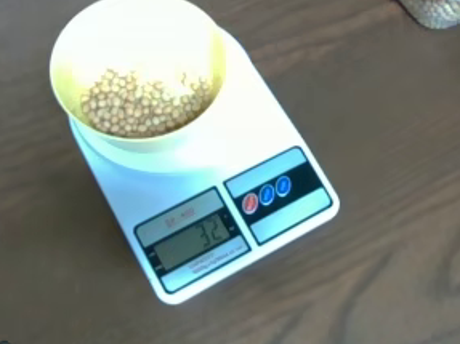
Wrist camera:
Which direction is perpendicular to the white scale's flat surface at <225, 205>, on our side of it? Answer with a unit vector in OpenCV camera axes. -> [0.06, -0.34, -0.94]
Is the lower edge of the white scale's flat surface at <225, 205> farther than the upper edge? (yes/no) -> no
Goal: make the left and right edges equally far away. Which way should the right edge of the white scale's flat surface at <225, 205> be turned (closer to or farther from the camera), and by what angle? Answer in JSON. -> {"turn": "closer", "degrees": 3}
